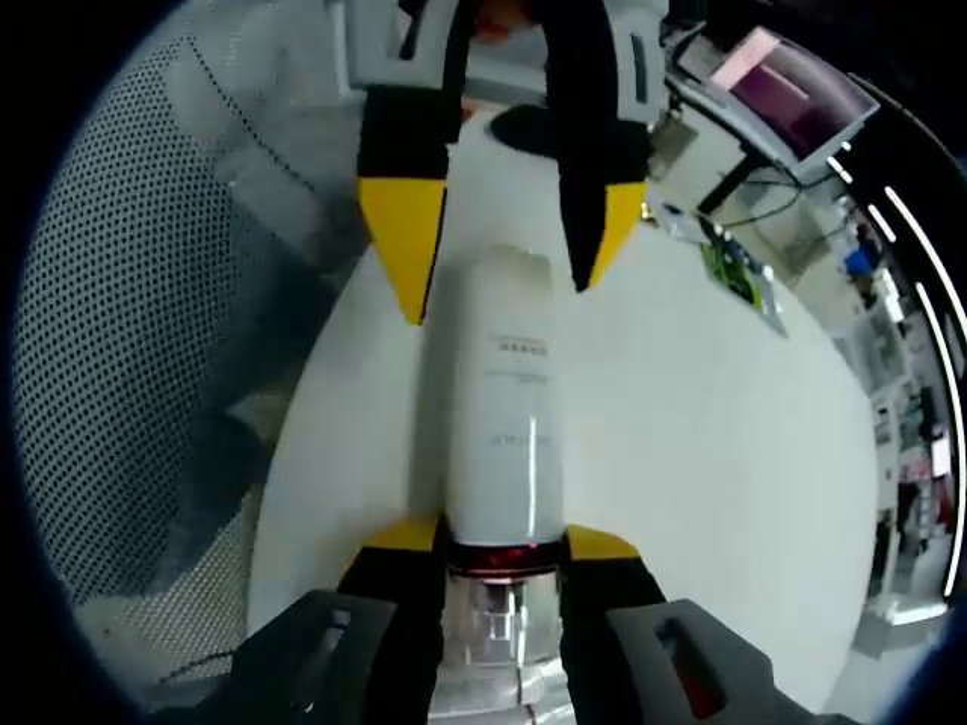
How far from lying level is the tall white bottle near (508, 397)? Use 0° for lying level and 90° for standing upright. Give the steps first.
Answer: Ends: upper (510, 246); lower (505, 547)
Axis, lower to upper (right, down, forward): (0.04, -0.93, 0.38)
Up: (0.22, -0.38, -0.90)
Result: 1 degree.
